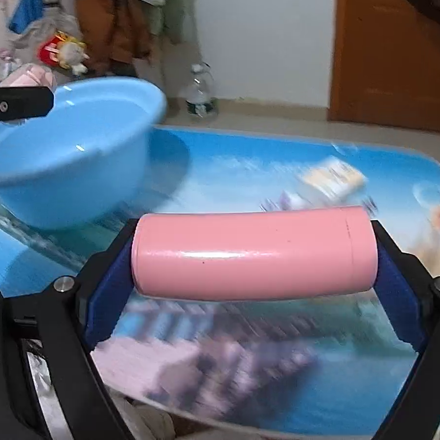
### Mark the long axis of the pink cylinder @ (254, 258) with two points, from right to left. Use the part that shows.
(376, 246) and (131, 256)

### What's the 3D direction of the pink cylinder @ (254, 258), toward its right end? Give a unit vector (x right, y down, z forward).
[0.98, -0.04, -0.17]

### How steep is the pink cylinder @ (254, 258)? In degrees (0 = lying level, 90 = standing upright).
4°

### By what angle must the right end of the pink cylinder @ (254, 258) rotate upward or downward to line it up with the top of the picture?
Turn it down by 3°

